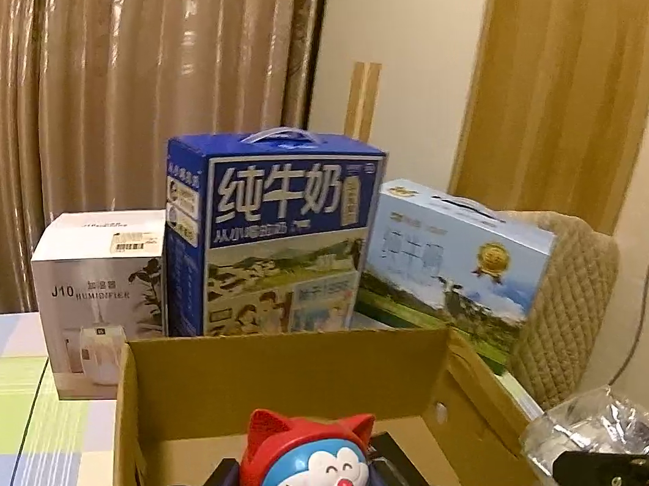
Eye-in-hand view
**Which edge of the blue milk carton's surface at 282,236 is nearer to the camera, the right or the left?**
left

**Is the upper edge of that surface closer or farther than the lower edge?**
closer

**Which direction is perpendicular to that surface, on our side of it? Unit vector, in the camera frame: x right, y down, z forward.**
x=0.61, y=0.37, z=-0.70

